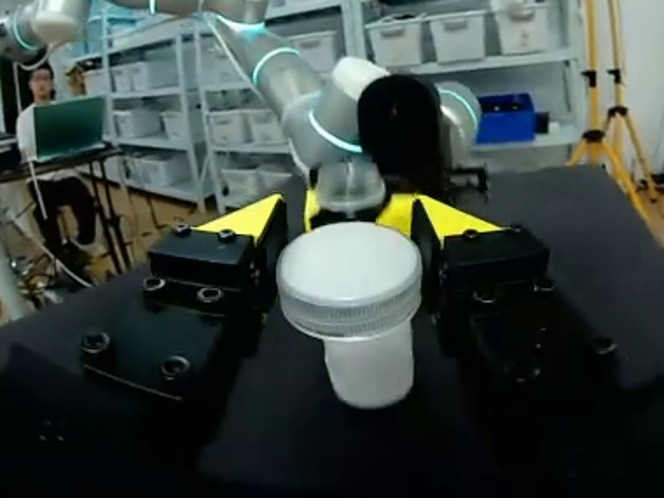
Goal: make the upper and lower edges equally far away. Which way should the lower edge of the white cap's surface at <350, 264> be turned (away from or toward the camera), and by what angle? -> turn it 44 deg away from the camera
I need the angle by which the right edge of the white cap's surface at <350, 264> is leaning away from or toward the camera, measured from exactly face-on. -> 4 deg toward
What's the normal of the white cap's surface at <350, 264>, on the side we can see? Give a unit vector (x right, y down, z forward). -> x=-0.08, y=-0.73, z=-0.68
